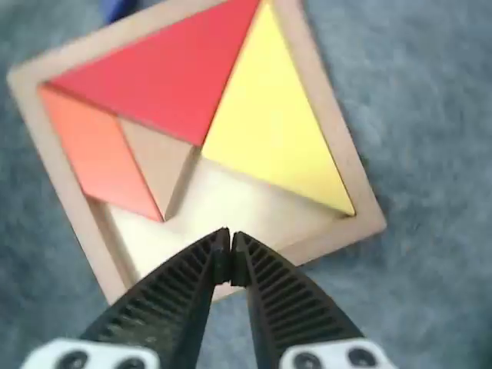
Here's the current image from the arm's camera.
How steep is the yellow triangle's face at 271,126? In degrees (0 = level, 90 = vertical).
2 degrees
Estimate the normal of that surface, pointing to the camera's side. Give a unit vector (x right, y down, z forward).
(-0.02, 0.04, -1.00)
